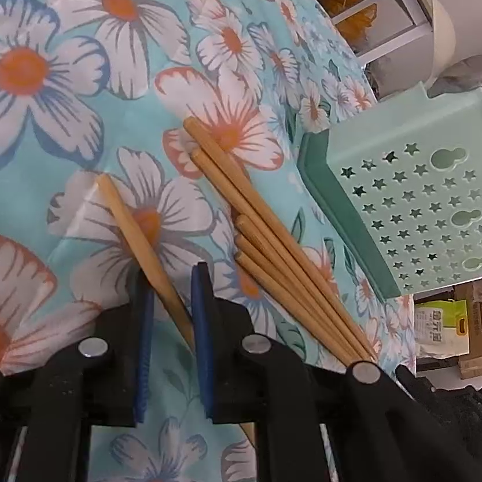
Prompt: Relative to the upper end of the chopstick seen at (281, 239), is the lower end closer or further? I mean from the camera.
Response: Further.

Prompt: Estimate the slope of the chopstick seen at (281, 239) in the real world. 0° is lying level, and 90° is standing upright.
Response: 3 degrees.

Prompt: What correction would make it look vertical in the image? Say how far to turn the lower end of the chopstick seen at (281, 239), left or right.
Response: Turn it left by 39 degrees.

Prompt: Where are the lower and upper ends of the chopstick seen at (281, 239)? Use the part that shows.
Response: (373, 359) and (181, 123)

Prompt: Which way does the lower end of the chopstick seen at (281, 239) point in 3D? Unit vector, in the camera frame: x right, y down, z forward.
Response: x=0.59, y=0.65, z=0.48

